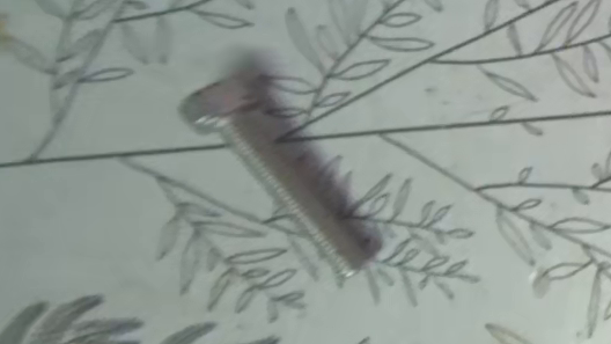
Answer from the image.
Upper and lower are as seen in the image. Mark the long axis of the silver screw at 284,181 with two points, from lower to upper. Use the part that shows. 363,267 and 200,89
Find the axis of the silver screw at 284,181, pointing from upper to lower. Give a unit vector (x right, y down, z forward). (0.58, 0.78, -0.23)
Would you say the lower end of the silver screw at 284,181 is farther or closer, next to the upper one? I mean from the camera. Closer
